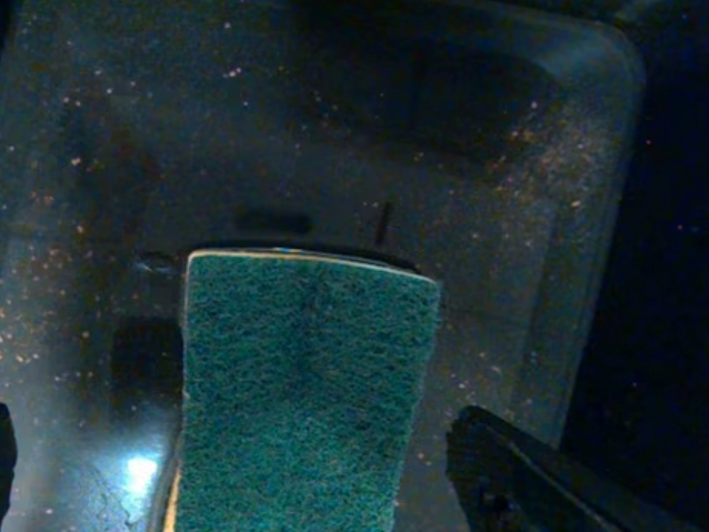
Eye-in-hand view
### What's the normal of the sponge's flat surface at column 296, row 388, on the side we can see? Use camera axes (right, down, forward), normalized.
[0.20, 0.05, -0.98]

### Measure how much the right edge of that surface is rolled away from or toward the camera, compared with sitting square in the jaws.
Toward by 3 degrees

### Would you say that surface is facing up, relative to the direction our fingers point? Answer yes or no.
Yes

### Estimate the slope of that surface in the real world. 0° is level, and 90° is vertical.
2 degrees

